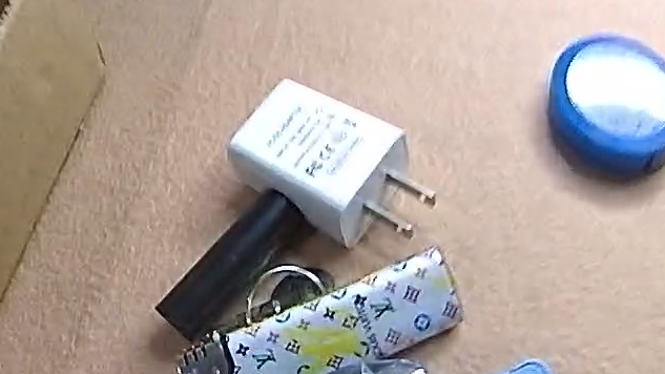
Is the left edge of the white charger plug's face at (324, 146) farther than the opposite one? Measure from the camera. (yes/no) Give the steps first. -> Normal (right, down, forward): x=-0.17, y=-0.53, z=-0.83
Result: Yes.
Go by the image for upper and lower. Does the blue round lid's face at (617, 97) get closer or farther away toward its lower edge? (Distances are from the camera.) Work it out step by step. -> Normal (right, down, forward): x=-0.16, y=-0.50, z=-0.85
Result: Closer.
